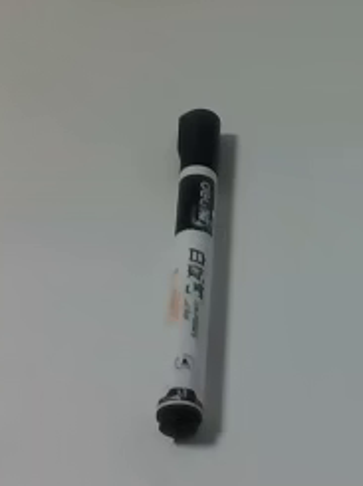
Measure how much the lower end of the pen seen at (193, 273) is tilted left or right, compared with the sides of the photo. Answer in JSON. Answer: {"direction": "left", "degrees": 3}
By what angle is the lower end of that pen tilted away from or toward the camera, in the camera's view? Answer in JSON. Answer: {"direction": "toward", "degrees": 38}
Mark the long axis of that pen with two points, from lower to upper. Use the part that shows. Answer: (185, 439) and (200, 109)
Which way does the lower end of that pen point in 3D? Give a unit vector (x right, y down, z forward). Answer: x=-0.04, y=0.78, z=-0.63
